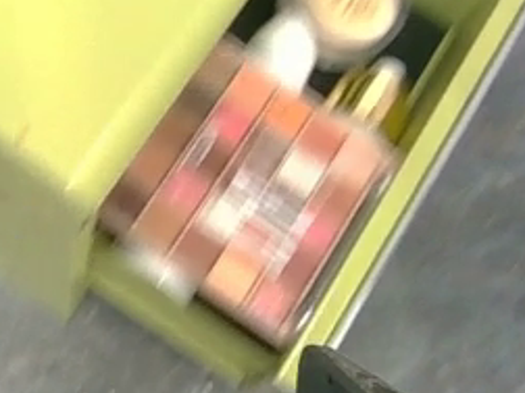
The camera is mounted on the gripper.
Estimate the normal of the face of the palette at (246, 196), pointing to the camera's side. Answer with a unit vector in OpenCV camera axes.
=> x=0.32, y=-0.30, z=-0.90
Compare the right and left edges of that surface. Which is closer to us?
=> the left edge
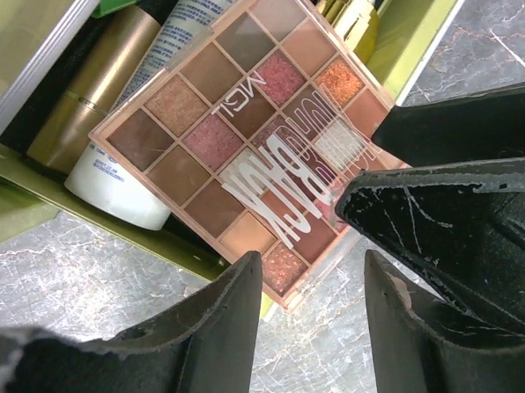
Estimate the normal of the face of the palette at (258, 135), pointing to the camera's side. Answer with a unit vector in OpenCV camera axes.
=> x=0.16, y=0.02, z=-0.99
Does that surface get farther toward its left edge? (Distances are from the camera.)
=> no
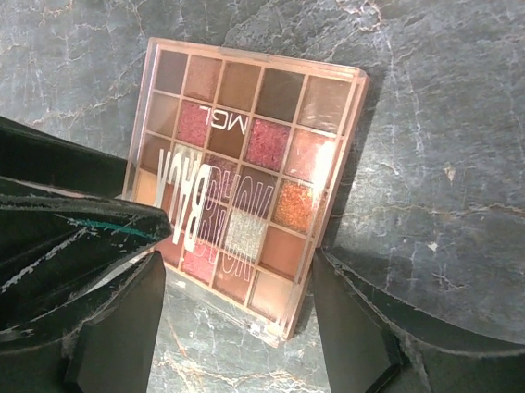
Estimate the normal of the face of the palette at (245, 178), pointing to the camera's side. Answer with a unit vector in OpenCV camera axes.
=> x=-0.53, y=0.02, z=-0.85
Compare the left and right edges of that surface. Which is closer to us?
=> the right edge
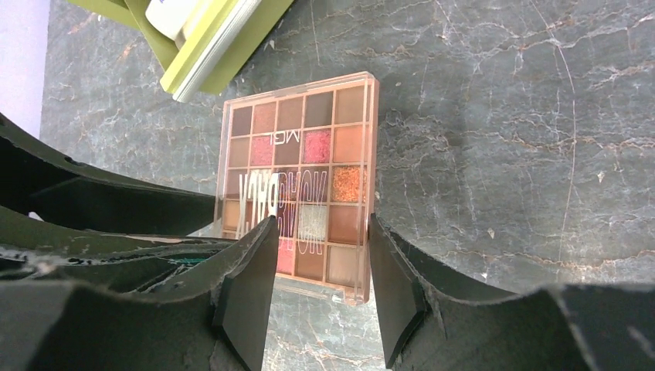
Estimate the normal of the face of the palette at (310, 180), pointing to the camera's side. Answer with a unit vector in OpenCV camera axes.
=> x=-0.55, y=-0.09, z=-0.83
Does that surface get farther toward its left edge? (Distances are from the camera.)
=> yes
